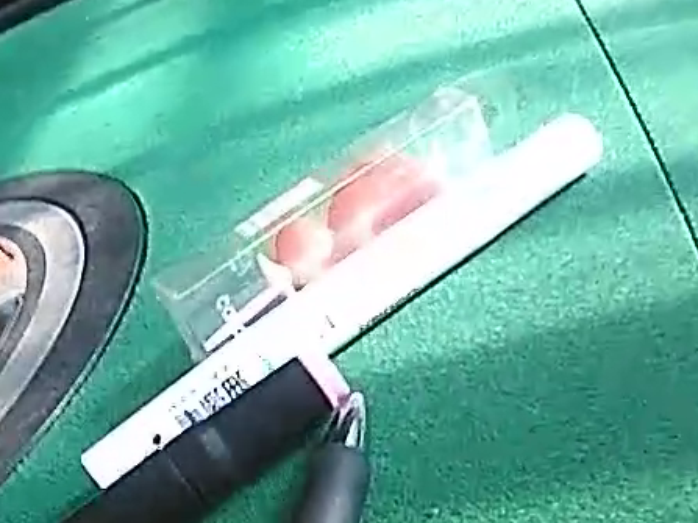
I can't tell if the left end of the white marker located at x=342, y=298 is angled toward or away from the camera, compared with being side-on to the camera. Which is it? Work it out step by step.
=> Ends: left x=89, y=474; right x=601, y=136
Axis, right to left (right, down, forward): x=-0.76, y=0.51, z=-0.41
Result: toward the camera
